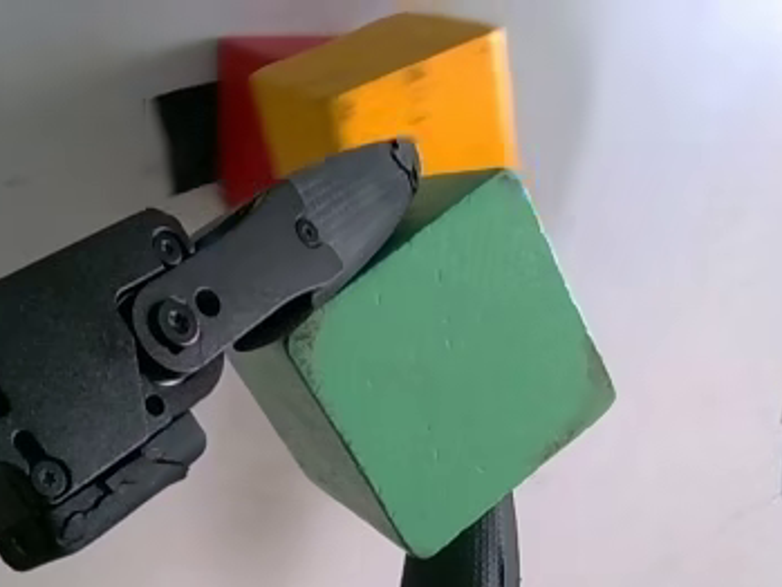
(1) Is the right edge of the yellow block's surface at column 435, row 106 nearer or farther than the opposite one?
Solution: farther
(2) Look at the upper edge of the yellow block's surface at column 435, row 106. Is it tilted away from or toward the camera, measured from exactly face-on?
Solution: toward the camera
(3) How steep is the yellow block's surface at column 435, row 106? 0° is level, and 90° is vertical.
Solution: 3°
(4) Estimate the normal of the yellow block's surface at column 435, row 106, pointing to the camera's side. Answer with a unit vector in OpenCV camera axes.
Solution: (0.42, 0.33, -0.85)
